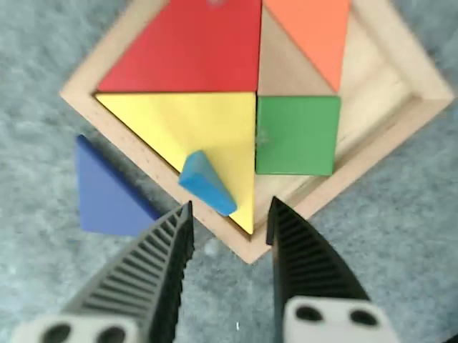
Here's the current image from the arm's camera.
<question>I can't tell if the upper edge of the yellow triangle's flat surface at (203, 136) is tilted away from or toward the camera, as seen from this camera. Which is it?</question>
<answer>Toward</answer>
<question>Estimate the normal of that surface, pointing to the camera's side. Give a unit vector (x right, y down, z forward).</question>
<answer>(0.00, 0.34, -0.94)</answer>
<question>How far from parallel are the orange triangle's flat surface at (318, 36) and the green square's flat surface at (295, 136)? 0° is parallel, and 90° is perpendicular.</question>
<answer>1°</answer>
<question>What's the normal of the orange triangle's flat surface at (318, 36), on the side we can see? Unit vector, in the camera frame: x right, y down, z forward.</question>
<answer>(0.00, 0.35, -0.94)</answer>
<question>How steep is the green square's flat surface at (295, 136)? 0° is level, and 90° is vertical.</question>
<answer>3°</answer>
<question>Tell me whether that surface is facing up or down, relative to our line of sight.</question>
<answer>Down</answer>
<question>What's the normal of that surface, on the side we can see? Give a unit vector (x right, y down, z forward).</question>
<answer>(-0.01, 0.35, -0.94)</answer>
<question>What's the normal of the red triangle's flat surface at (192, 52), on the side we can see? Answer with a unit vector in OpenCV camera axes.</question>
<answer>(-0.01, 0.34, -0.94)</answer>
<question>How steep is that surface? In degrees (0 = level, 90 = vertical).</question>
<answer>3°</answer>
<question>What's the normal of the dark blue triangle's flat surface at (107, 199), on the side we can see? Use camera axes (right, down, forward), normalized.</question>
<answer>(-0.04, 0.37, -0.93)</answer>
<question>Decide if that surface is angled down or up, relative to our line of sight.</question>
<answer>Down</answer>
